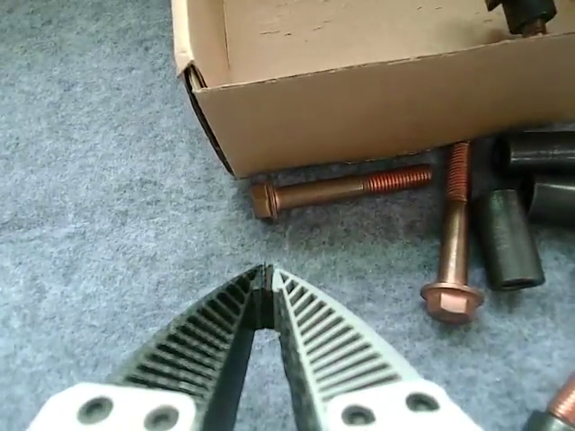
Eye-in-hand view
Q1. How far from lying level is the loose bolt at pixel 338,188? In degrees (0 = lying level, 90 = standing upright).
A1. 2 degrees

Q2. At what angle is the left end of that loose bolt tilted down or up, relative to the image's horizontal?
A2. 9 degrees down

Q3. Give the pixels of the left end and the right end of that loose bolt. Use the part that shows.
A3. 252,202 and 432,174

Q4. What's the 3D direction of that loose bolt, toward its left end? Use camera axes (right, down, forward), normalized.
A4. (-0.99, 0.16, -0.02)

